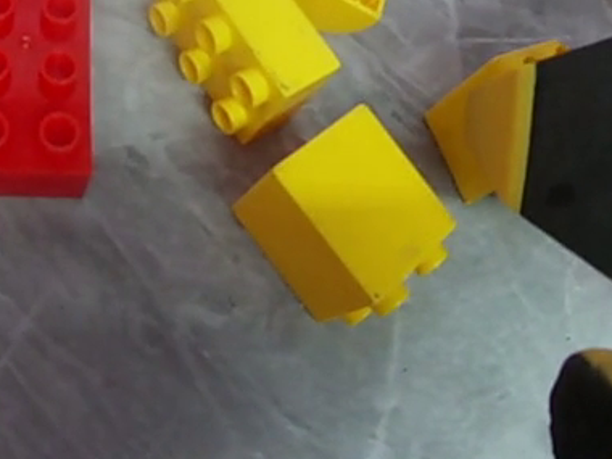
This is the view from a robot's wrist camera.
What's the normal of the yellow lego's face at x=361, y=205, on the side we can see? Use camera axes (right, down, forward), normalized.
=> [0.35, -0.23, -0.91]
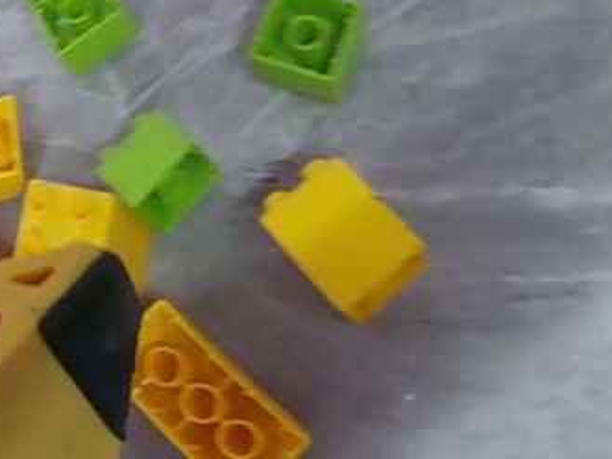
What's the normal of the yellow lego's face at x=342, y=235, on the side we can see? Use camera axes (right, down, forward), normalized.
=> [-0.18, -0.21, -0.96]
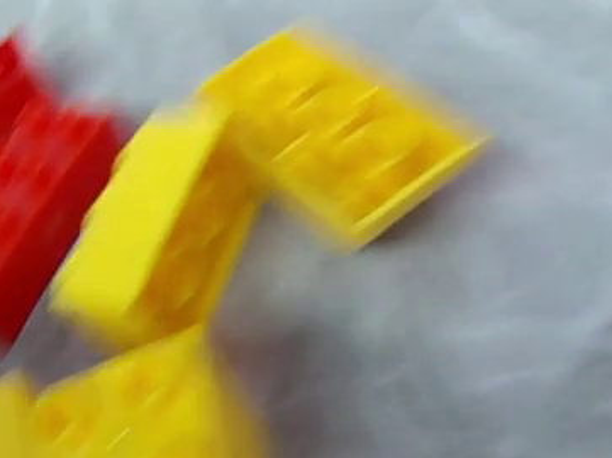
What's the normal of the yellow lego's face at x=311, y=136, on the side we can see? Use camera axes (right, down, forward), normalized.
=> [-0.23, -0.55, -0.81]
